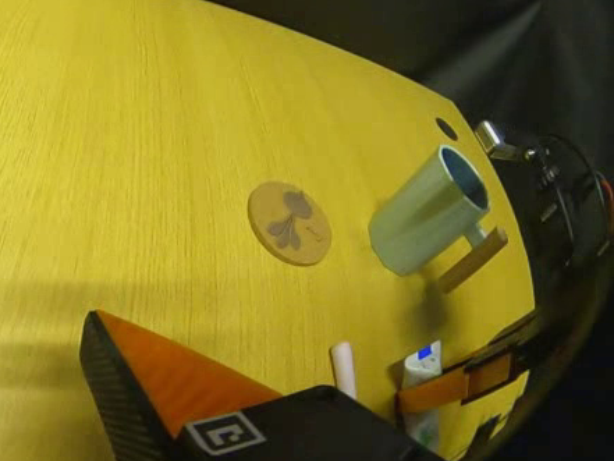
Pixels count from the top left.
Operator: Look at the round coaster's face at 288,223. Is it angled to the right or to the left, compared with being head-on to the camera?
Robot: To the right.
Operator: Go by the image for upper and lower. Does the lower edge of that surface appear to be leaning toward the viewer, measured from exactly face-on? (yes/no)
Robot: Yes.
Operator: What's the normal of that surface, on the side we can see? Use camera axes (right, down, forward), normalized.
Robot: (0.62, -0.53, -0.58)
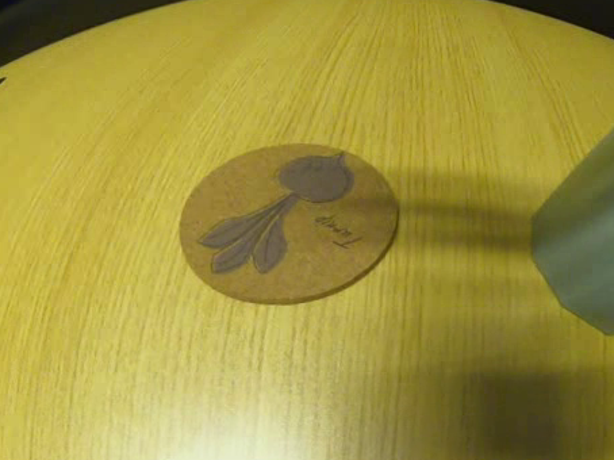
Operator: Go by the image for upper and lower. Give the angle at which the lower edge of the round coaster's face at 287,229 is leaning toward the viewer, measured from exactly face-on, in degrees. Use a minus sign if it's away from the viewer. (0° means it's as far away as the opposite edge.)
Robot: 34
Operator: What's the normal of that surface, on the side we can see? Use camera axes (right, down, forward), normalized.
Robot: (-0.03, -0.55, -0.83)
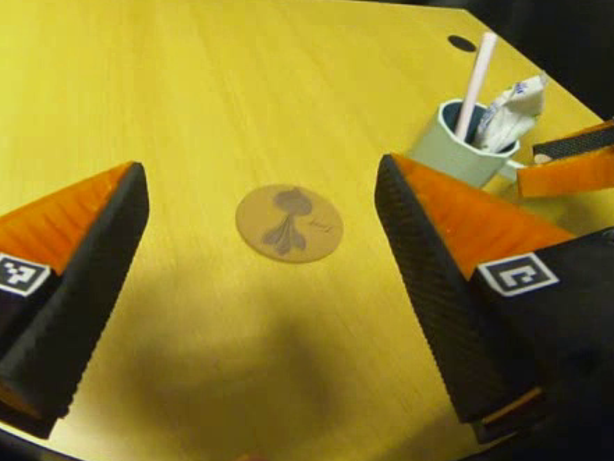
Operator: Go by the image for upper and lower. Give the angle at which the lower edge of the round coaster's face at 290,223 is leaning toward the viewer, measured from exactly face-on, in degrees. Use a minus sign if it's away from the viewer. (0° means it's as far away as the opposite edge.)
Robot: 33
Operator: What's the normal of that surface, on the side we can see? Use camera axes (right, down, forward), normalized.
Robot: (0.35, -0.50, -0.79)
